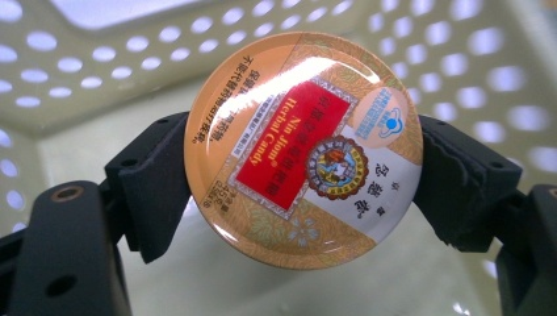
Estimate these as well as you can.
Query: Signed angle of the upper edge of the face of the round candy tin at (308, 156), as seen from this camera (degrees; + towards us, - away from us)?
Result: -4
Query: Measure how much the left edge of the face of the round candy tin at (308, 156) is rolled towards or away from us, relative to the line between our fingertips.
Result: 1° away
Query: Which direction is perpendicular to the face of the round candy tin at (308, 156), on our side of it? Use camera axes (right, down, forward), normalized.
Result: x=-0.02, y=-0.07, z=-1.00
